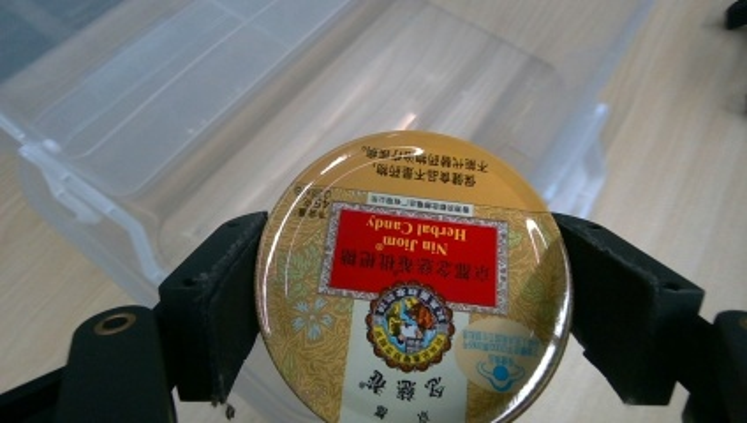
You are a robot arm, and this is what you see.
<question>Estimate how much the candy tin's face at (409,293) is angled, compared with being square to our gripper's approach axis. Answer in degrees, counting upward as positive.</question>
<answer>35</answer>
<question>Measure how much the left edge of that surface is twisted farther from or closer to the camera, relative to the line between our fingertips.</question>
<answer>1 degree closer to the camera</answer>
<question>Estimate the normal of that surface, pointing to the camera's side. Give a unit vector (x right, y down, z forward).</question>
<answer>(0.02, -0.30, -0.95)</answer>
